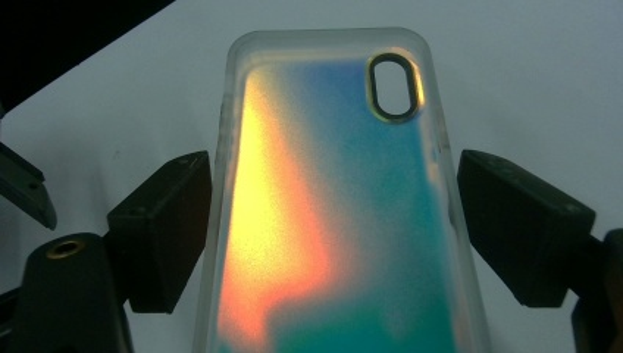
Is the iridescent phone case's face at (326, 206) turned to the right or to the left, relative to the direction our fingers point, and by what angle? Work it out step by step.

Normal (right, down, forward): [0.05, -0.39, -0.92]
Fingers: [-0.01, -0.31, 0.95]
Result: 3° to the right

